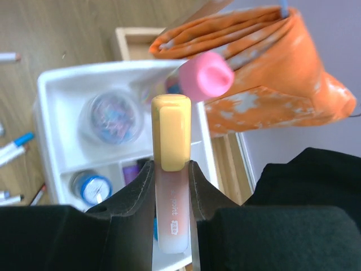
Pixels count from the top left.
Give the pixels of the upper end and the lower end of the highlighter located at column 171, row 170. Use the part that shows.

column 172, row 94 and column 171, row 253

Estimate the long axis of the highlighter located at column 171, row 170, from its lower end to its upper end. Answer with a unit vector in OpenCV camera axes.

(0.02, -0.96, -0.30)

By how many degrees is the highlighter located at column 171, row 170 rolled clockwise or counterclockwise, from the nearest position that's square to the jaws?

2° CW

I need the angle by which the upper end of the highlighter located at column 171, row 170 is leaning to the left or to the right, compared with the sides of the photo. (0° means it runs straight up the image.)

0°

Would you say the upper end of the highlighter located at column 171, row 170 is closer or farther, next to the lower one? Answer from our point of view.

closer

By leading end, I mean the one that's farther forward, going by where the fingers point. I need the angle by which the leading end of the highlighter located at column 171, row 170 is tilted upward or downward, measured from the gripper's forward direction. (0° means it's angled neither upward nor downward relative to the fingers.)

58° up

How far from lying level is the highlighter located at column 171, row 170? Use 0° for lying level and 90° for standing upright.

19°

